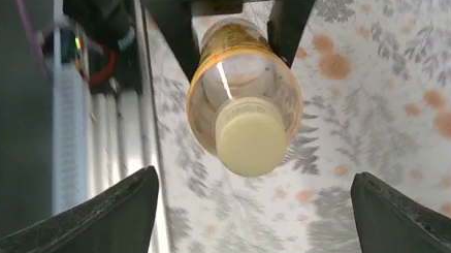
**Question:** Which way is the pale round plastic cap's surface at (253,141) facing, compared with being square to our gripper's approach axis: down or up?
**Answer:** Up

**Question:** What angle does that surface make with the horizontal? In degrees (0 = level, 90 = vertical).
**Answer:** 40°

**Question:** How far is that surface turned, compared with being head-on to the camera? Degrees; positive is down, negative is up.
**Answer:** 17

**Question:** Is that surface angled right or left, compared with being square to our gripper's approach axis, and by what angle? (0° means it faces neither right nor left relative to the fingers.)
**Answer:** Right by 6°

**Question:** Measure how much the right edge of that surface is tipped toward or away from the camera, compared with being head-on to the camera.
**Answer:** Away by 4°

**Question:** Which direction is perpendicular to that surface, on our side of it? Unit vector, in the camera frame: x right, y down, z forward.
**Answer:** [0.00, 0.26, -0.97]

